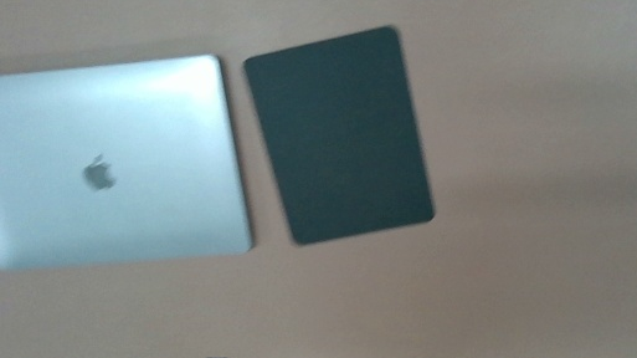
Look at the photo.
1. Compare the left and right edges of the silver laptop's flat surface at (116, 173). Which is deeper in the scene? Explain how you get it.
Normal (right, down, forward): (-0.18, 0.23, -0.95)
Result: The left edge.
